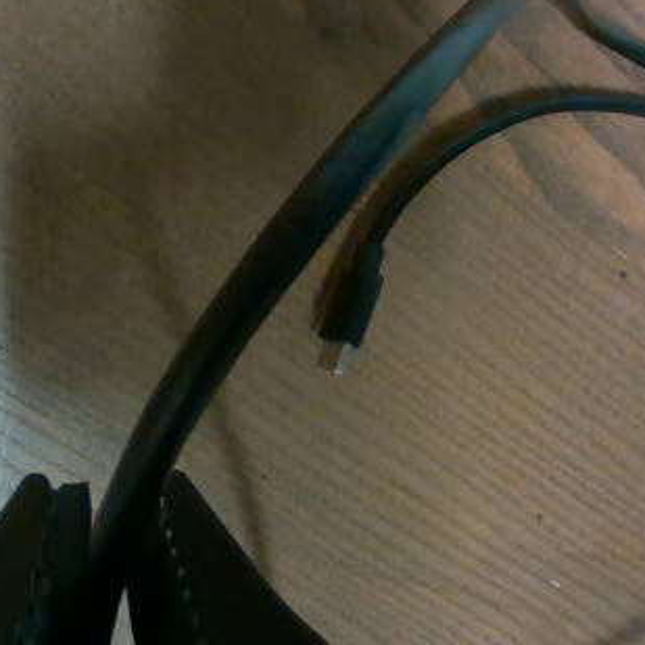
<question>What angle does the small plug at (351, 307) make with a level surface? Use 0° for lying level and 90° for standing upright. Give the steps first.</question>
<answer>Ends: lower (330, 371); upper (372, 243)
Axis, upper to lower (right, down, forward): [-0.30, 0.95, 0.11]
Up: [0.42, 0.18, -0.89]
Result: 3 degrees</answer>
